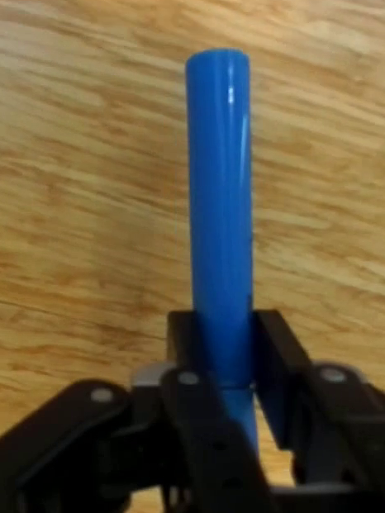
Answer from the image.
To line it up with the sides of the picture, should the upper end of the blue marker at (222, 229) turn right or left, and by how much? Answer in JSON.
{"turn": "right", "degrees": 2}

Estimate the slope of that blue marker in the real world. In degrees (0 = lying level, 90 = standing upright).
1 degree

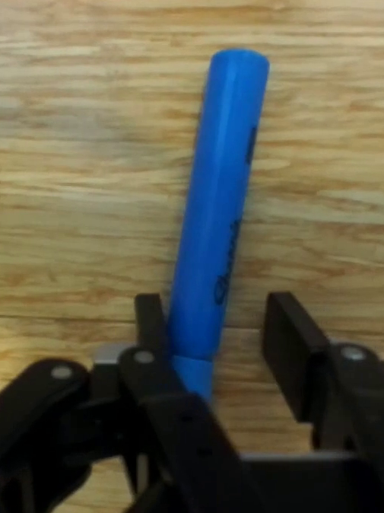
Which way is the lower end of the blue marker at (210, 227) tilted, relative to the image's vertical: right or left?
Left

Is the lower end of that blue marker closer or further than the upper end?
Closer

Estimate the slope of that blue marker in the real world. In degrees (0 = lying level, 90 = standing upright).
1 degree

